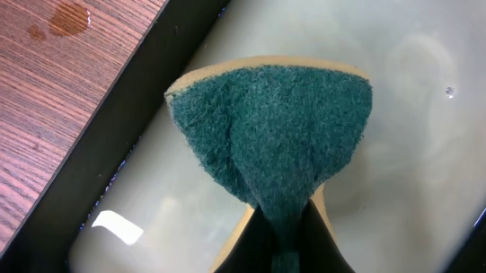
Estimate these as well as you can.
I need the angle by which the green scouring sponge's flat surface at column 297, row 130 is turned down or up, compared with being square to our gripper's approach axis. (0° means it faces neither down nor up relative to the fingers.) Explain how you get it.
Normal (right, down, forward): (0.06, 0.14, -0.99)
Fingers: (0.14, -0.51, 0.85)
Result: 23° up
